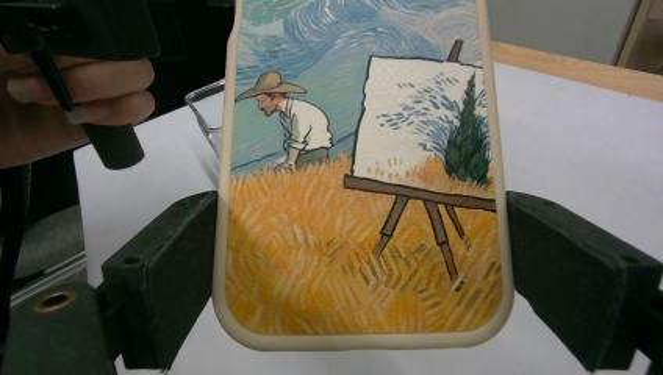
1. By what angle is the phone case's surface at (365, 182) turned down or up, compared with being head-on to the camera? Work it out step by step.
Normal (right, down, forward): (-0.02, -0.17, -0.99)
Result: 11° up
